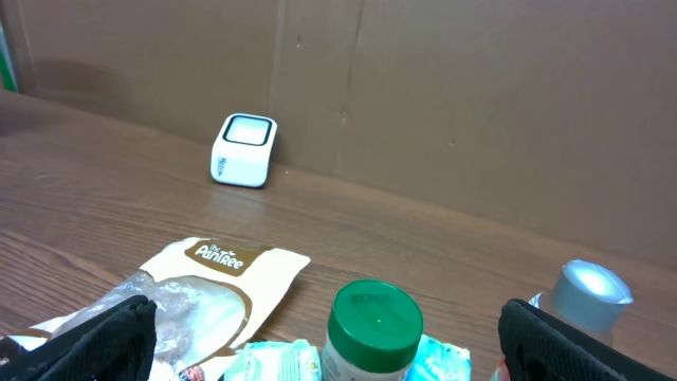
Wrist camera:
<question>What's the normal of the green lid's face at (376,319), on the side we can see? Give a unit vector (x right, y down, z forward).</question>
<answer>(0.16, -0.87, -0.46)</answer>
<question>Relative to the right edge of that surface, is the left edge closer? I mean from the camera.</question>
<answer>yes</answer>
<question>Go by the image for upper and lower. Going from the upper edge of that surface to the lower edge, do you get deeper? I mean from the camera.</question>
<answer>no</answer>
